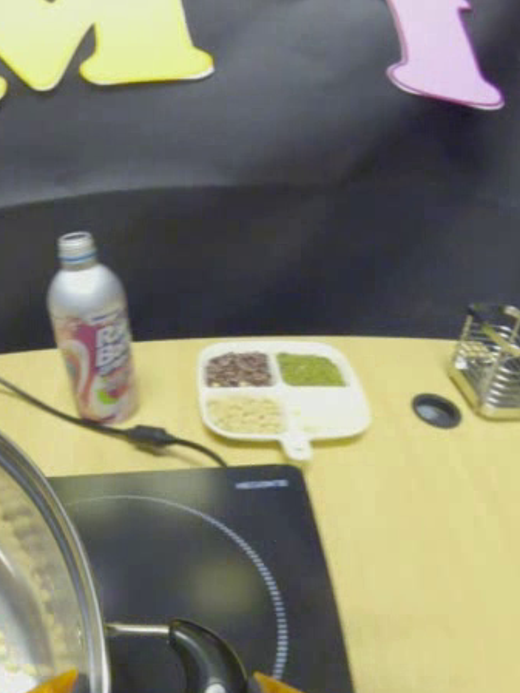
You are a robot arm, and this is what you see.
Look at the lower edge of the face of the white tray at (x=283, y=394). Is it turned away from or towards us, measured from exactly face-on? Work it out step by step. Normal (right, down, forward): x=-0.01, y=-0.84, z=-0.54
Result: towards
